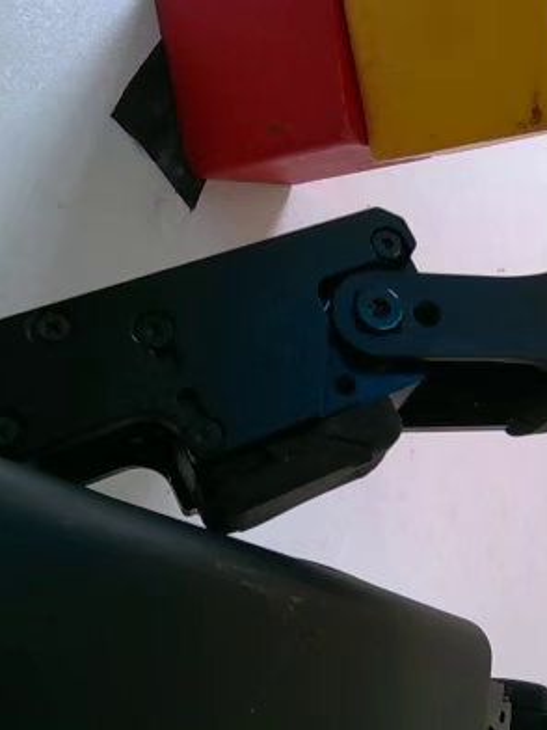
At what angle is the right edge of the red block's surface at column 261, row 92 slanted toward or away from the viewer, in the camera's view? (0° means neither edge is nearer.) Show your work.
Normal (right, down, forward): (-0.58, 0.25, -0.77)
Result: 36 degrees toward the viewer
